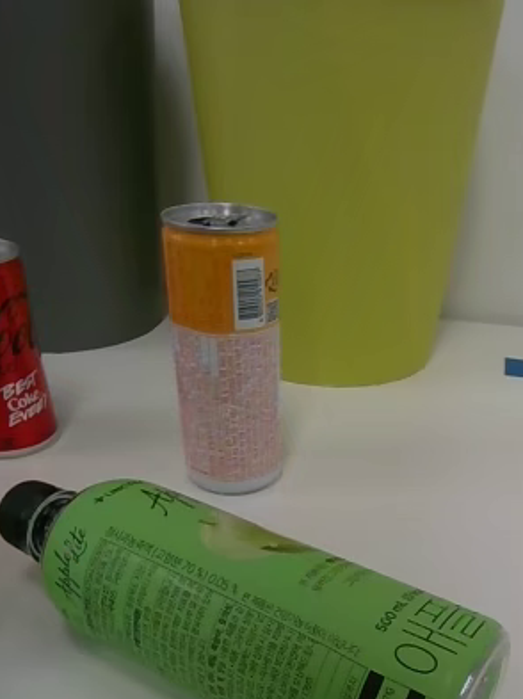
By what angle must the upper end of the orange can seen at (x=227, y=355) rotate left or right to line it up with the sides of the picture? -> turn it 5 degrees right
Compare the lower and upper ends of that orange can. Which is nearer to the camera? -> upper
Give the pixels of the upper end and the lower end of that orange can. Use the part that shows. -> (x=212, y=203) and (x=240, y=492)
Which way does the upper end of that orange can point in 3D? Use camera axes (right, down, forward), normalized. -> (-0.04, -0.93, -0.37)
